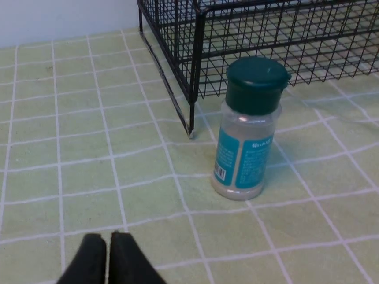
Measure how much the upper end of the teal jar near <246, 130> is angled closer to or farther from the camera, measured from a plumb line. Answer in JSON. {"direction": "farther", "degrees": 2}
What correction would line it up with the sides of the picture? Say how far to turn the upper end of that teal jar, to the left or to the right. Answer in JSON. {"turn": "left", "degrees": 10}
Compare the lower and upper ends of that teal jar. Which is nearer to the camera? the upper end
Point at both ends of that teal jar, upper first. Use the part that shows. <258, 57> and <234, 199>
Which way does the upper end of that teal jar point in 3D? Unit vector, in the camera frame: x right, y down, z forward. x=0.04, y=-0.80, z=-0.60
